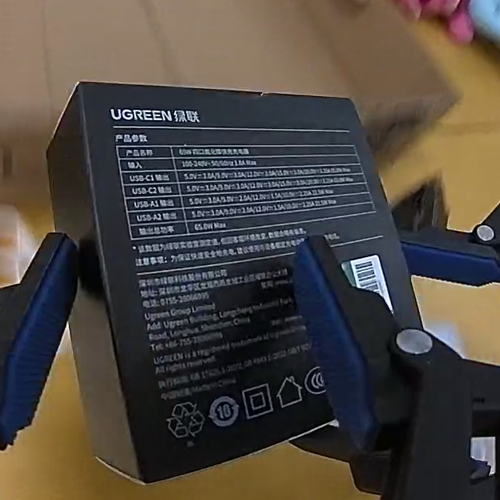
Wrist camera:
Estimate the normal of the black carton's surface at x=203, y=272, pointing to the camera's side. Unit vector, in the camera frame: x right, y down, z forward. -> x=0.50, y=-0.20, z=-0.85
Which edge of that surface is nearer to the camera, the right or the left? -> the left edge
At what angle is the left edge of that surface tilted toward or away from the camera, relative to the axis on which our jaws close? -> 22° toward the camera
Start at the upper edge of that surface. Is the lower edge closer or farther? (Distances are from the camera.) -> closer
